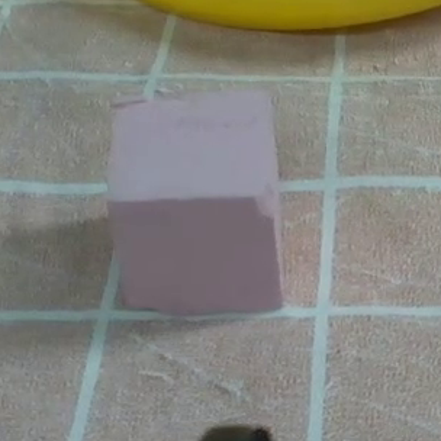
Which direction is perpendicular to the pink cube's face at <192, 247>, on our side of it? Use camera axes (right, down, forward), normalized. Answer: [-0.07, 0.68, -0.73]
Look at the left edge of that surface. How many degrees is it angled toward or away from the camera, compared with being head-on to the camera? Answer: 7° away from the camera
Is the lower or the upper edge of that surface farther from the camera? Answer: The lower edge
